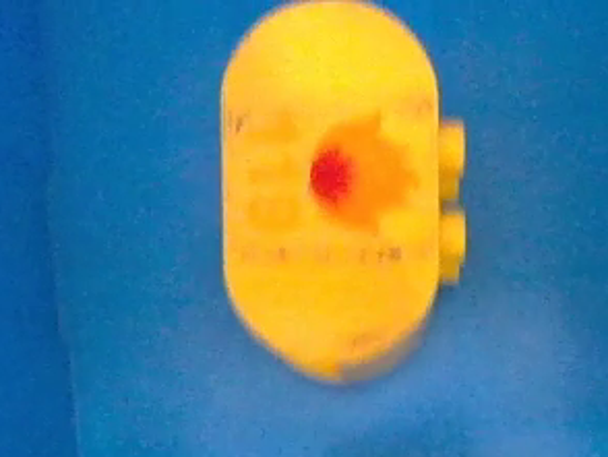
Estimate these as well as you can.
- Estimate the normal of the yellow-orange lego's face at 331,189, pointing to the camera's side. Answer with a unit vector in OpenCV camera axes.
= (-0.08, -0.24, -0.97)
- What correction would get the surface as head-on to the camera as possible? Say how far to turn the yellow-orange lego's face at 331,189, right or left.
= turn it 3 degrees right
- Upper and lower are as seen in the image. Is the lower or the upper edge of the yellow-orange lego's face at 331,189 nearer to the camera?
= the lower edge
